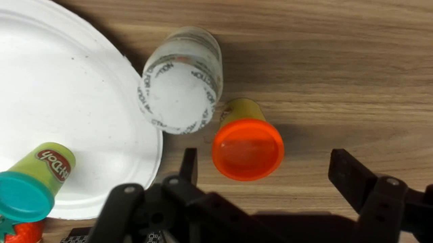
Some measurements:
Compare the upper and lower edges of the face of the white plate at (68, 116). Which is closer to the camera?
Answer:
The upper edge
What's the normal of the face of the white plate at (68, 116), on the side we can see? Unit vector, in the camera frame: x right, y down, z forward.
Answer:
(0.01, 0.51, -0.86)
